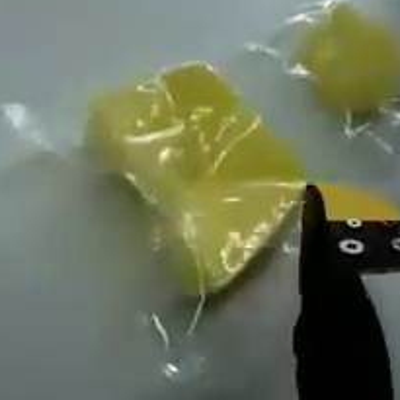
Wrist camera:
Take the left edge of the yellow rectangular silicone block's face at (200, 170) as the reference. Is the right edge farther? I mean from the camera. yes
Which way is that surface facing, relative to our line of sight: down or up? up
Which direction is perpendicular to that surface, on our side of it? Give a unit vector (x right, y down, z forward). (0.39, -0.33, -0.86)
